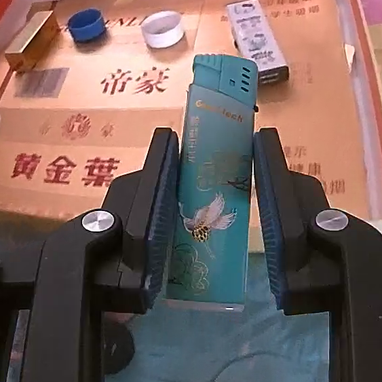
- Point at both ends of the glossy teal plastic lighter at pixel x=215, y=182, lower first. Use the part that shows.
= x=206, y=307 and x=224, y=55
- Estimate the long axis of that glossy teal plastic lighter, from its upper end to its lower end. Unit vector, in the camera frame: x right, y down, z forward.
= x=-0.09, y=0.96, z=-0.25
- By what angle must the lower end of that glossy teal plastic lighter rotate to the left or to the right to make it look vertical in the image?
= Turn it to the right by 4 degrees
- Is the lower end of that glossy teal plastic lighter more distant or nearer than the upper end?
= Nearer
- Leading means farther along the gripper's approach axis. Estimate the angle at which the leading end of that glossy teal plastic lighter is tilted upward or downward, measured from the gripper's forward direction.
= Upward by 38 degrees
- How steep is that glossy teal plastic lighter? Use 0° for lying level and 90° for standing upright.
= 12 degrees
